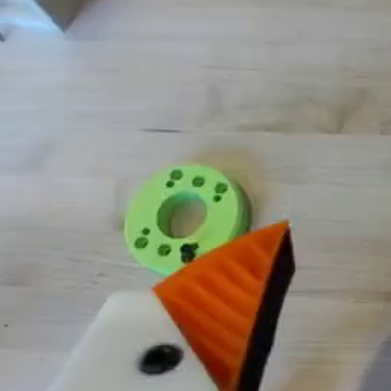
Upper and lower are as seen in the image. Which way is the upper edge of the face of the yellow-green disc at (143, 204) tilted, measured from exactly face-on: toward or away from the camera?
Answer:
Away.
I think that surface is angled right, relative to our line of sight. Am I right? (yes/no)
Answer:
No.
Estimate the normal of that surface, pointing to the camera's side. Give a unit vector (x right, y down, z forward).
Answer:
[-0.37, -0.40, -0.84]
